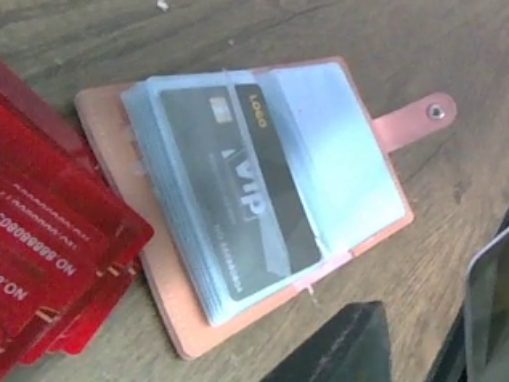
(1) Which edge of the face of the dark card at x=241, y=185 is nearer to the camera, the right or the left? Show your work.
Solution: Normal (right, down, forward): x=0.64, y=-0.28, z=-0.71
Result: Left.
